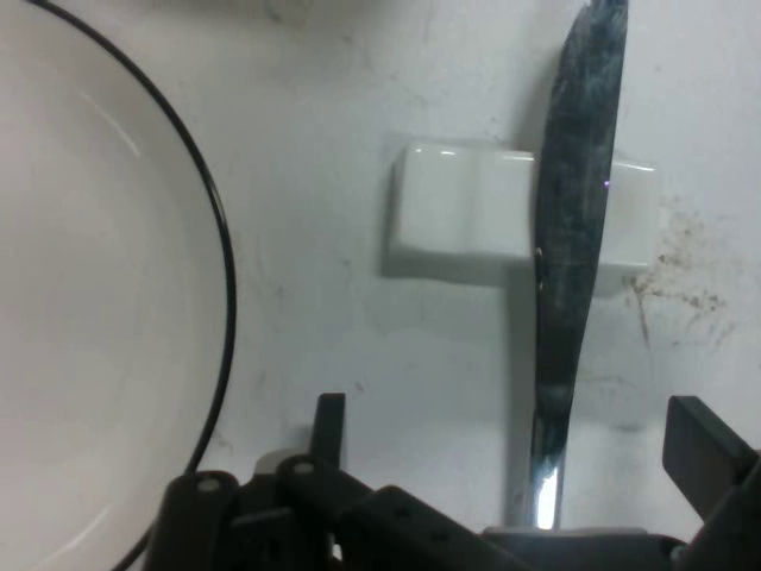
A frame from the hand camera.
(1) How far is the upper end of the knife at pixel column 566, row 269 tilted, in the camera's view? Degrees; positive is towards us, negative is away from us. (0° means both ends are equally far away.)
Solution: 4
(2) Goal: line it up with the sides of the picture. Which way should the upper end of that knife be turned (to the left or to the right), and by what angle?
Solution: turn it left by 6 degrees
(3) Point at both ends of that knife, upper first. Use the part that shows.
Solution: column 593, row 0 and column 542, row 528
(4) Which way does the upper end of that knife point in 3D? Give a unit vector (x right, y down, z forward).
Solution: x=0.07, y=-0.99, z=-0.11
